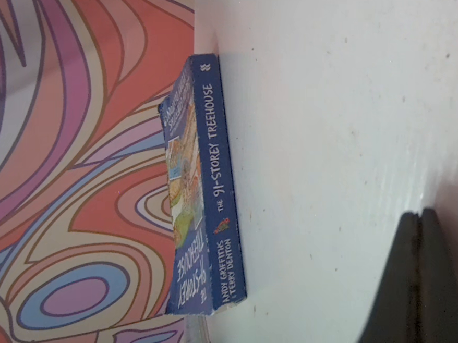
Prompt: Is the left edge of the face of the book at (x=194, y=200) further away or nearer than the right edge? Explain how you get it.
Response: Normal (right, down, forward): [-0.95, 0.14, -0.28]
Result: further away

